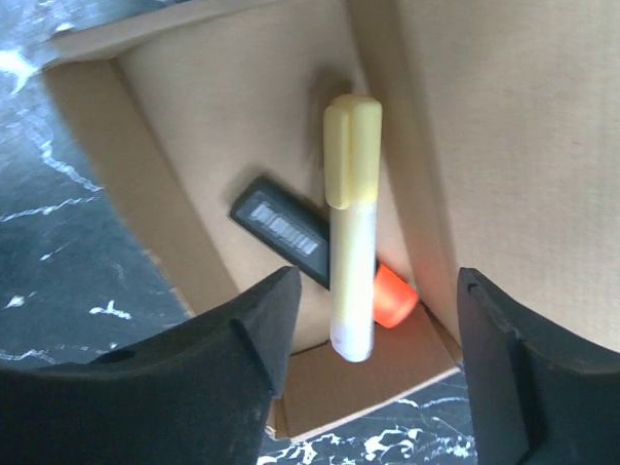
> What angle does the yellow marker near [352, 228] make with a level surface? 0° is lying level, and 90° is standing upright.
4 degrees
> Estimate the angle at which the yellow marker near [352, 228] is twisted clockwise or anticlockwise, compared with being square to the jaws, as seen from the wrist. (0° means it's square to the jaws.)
clockwise by 2 degrees
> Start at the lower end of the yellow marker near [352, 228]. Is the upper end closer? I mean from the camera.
yes
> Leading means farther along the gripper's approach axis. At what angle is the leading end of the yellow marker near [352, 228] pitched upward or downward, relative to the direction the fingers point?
up by 64 degrees
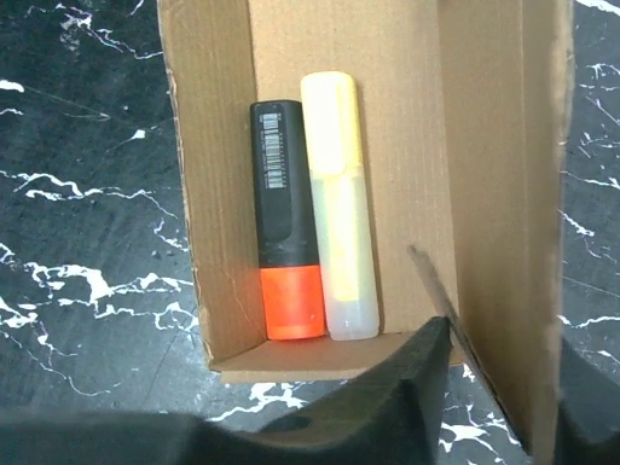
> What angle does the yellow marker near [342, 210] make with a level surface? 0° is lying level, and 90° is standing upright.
7 degrees
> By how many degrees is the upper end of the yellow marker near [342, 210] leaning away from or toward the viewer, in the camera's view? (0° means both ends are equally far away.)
away by 6 degrees
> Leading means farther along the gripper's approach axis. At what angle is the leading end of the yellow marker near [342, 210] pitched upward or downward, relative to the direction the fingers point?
up by 42 degrees
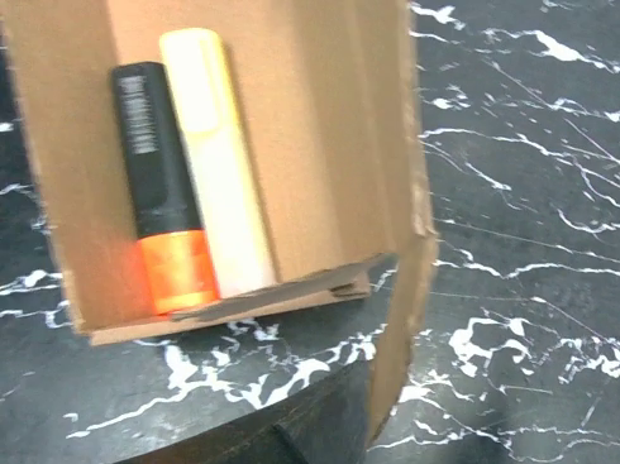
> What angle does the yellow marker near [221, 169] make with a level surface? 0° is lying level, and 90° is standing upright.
9 degrees
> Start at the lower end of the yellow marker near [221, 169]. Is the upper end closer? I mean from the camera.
no
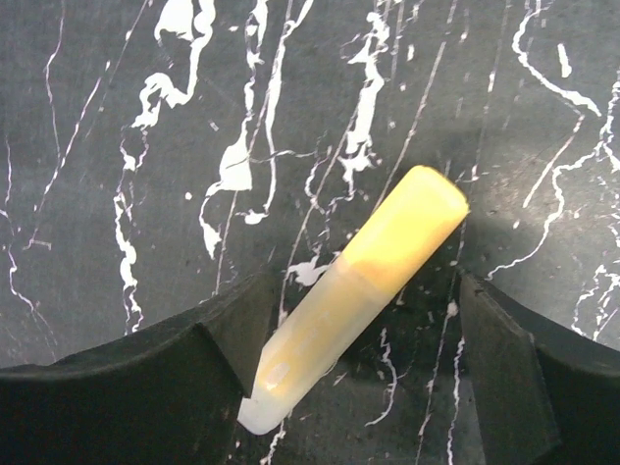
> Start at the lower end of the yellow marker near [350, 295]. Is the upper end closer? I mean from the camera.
yes
